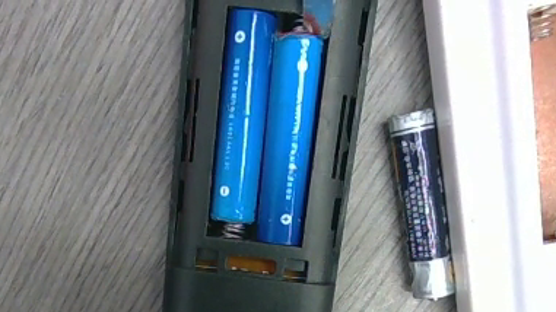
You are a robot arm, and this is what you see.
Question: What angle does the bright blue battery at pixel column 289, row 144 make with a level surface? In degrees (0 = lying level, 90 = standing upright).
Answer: 2 deg

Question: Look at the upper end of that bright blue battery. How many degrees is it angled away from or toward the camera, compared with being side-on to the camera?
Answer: away by 6 deg

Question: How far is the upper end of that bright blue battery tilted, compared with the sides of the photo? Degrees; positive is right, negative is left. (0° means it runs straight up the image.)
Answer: 7

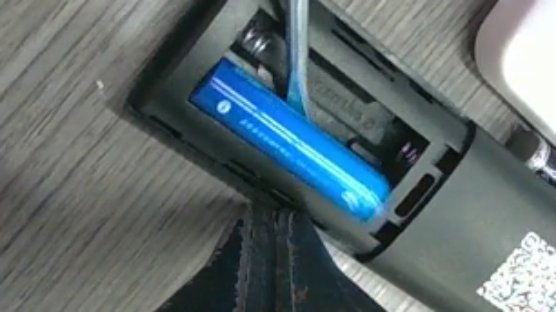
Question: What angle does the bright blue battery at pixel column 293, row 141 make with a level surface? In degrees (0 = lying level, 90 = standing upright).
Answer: 7 deg

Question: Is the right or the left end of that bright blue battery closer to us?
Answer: left

